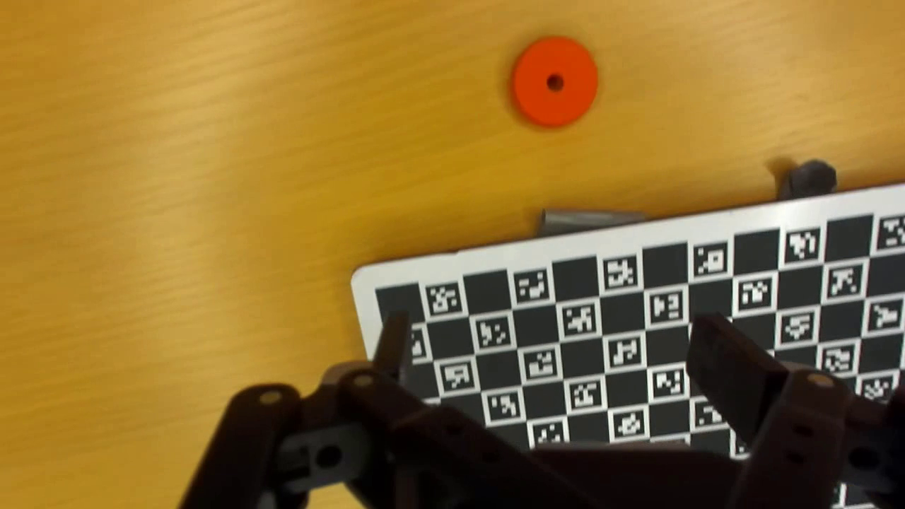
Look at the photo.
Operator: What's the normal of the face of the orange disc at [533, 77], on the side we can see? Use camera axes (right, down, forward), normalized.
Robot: x=-0.03, y=0.24, z=-0.97
